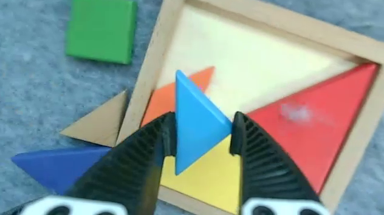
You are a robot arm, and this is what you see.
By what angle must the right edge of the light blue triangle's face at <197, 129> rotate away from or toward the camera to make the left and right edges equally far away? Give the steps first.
Normal (right, down, forward): x=-0.16, y=0.35, z=-0.92
Result: Turn it 9° away from the camera
